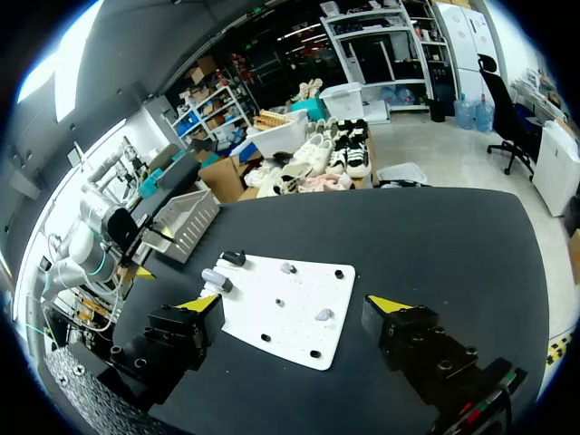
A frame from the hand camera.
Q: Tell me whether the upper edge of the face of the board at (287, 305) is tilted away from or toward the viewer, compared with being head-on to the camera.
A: away from the viewer
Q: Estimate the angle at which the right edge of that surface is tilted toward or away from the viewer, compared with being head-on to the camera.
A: 26 degrees toward the viewer
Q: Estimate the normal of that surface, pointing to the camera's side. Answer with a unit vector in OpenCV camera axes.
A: [-0.41, -0.67, -0.63]
